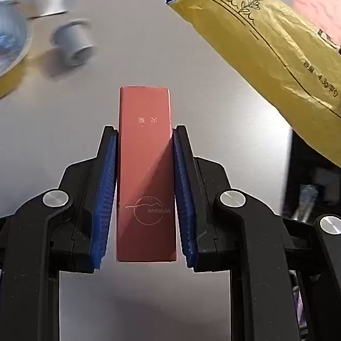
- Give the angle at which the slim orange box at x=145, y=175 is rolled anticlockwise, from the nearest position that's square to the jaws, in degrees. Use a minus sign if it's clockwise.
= 1
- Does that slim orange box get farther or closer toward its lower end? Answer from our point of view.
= Closer.
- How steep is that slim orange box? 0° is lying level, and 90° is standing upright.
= 11°.
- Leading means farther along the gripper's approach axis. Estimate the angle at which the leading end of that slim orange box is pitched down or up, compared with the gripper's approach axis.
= Up by 47°.
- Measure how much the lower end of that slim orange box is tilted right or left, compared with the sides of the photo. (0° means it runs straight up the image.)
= Right by 1°.
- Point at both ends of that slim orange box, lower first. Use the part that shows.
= x=147, y=262 and x=144, y=86
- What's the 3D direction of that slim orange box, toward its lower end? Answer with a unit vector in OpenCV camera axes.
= x=0.04, y=0.99, z=-0.16
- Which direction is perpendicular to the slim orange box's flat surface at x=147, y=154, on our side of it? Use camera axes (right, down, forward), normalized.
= x=0.14, y=-0.19, z=-0.97
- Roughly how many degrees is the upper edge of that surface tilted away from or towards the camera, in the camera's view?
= Away by 14°.
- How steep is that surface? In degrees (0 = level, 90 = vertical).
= 10°.
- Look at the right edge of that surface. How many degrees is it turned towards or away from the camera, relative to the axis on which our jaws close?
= Away by 4°.
